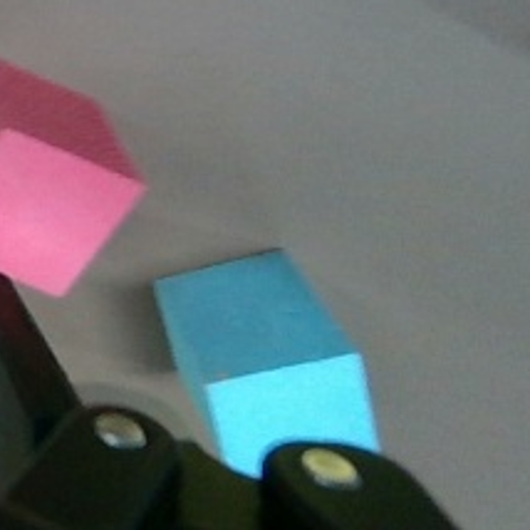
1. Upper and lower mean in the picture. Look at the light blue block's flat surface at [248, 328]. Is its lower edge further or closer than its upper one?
closer
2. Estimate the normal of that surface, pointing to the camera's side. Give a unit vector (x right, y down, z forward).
x=-0.07, y=-0.71, z=-0.70
